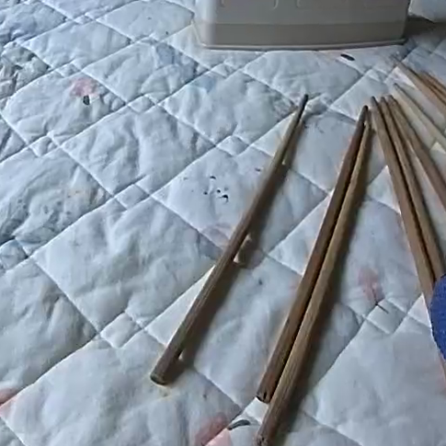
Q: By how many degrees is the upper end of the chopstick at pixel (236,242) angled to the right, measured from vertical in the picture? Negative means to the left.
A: 28
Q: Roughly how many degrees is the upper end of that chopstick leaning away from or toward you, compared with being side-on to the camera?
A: 44° away from me
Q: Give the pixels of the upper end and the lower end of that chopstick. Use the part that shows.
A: (311,97) and (157,383)
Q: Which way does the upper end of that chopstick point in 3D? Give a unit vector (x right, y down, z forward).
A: x=0.38, y=-0.65, z=0.66
